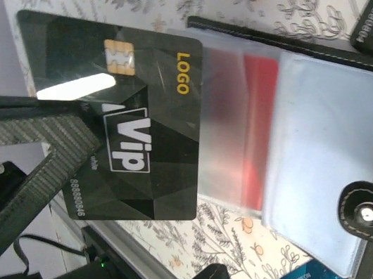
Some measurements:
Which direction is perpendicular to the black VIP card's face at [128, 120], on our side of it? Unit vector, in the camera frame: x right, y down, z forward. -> (-0.18, 0.41, -0.89)
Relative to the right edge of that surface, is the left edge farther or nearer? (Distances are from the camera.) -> farther
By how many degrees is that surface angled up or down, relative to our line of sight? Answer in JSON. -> {"direction": "down", "degrees": 22}
